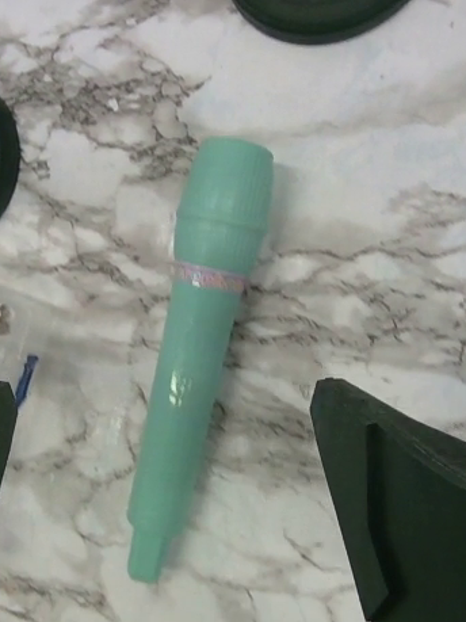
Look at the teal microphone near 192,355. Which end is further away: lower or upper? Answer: the lower end
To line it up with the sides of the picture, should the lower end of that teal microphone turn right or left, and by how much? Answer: turn it right by 12 deg
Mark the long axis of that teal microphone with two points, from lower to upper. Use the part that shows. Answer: 144,581 and 238,139
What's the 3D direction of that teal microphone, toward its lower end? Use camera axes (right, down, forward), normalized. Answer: (-0.21, 0.97, 0.13)
